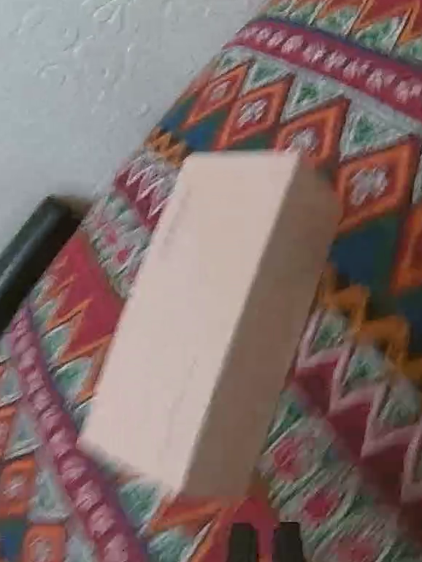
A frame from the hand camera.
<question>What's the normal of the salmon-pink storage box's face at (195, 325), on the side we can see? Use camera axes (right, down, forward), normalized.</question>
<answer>(-0.56, -0.32, -0.76)</answer>
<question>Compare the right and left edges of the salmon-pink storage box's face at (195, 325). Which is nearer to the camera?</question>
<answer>The right edge.</answer>
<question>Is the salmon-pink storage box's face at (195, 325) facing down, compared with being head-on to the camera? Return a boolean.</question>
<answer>False</answer>
